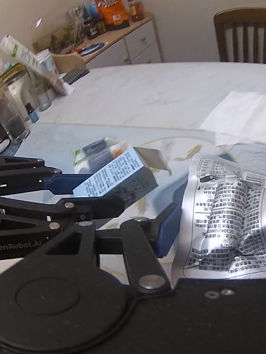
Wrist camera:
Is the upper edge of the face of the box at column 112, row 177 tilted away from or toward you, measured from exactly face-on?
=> away from me
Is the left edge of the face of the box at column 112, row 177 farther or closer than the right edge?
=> farther
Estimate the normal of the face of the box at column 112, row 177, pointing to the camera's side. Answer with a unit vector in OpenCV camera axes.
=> [-0.47, -0.54, -0.70]
